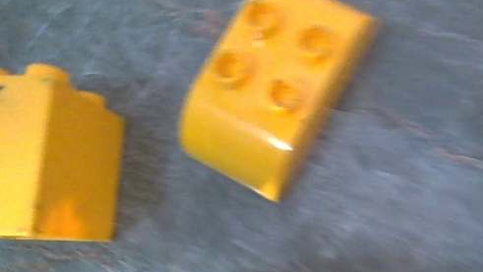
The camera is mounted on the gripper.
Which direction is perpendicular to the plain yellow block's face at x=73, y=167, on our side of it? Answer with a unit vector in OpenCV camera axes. [0.96, -0.02, -0.28]
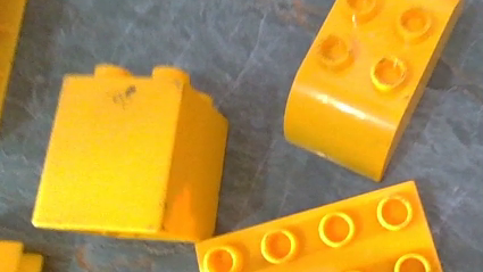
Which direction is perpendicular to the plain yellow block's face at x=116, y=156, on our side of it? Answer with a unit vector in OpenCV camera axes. [-0.32, -0.27, -0.91]
